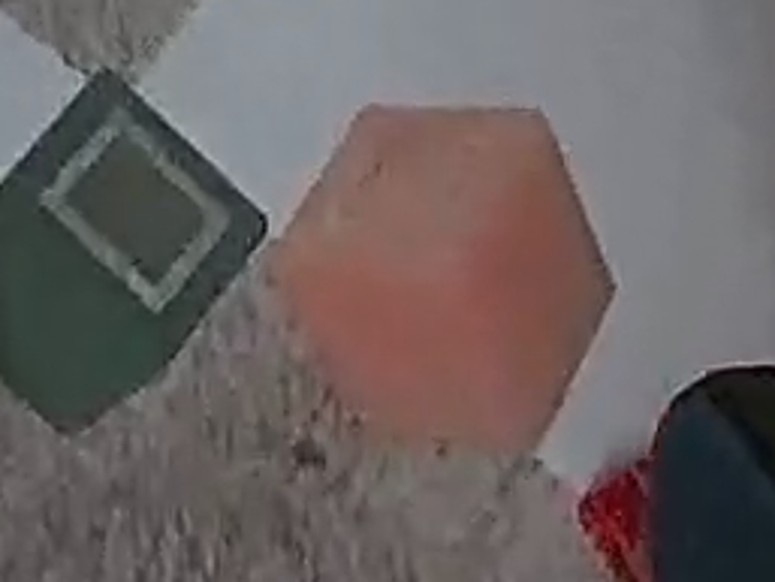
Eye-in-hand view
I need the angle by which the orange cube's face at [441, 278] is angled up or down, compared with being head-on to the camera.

1 deg up

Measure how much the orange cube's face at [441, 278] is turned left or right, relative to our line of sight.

24 deg right

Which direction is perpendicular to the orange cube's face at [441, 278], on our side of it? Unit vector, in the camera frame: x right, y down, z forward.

x=0.38, y=-0.01, z=-0.93

